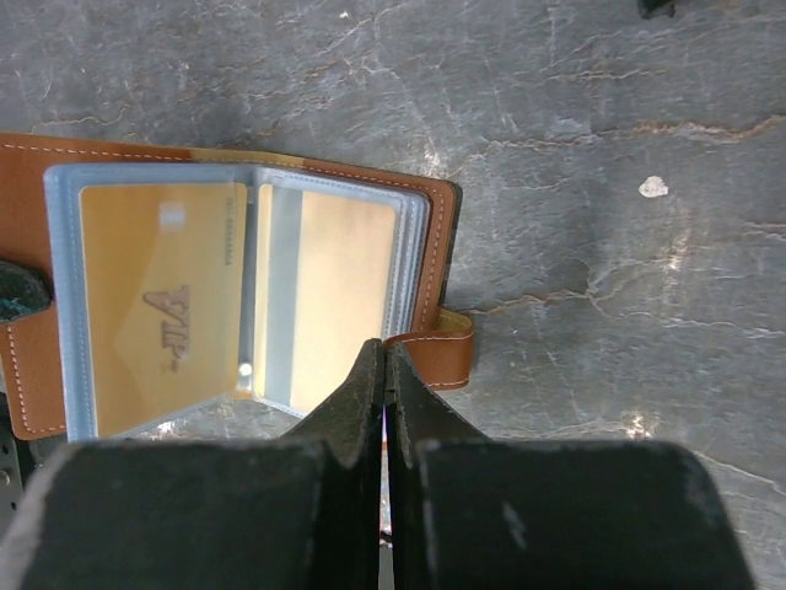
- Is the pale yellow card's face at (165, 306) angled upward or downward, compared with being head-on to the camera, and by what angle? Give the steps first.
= Normal (right, down, forward): (0.82, 0.27, -0.50)
Result: Down by 20°.
